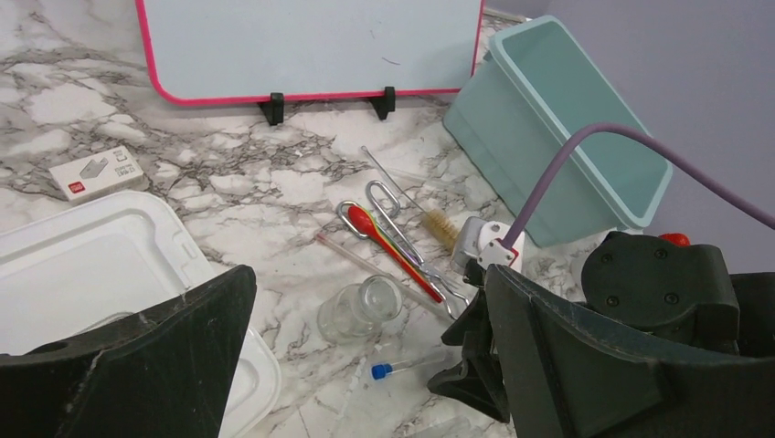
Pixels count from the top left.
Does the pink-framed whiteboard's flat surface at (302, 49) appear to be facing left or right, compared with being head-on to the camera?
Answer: right
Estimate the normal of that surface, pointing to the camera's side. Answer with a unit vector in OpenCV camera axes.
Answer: x=0.60, y=0.37, z=-0.71
